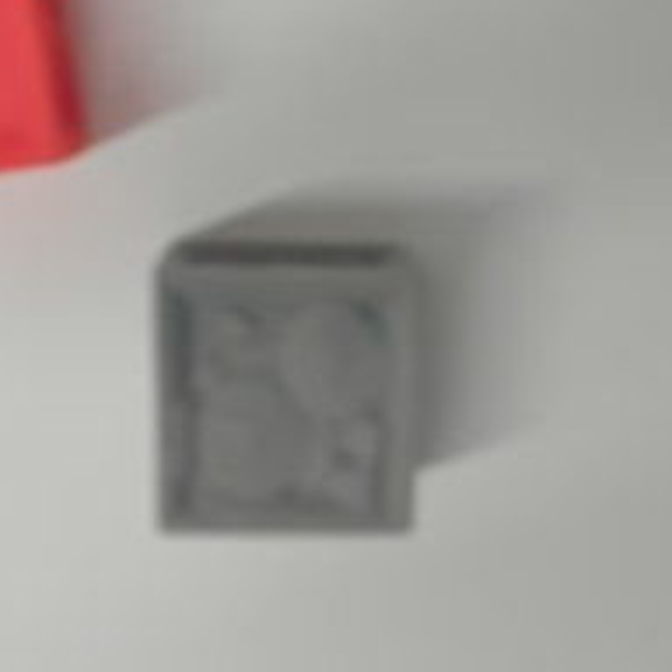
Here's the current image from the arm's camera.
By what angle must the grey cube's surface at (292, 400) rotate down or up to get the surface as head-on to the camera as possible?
Turn it up by 5°.

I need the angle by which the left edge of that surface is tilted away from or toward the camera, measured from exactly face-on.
Away from the camera by 2°.

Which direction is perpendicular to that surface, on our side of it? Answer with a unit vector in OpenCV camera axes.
[-0.01, 0.06, -1.00]

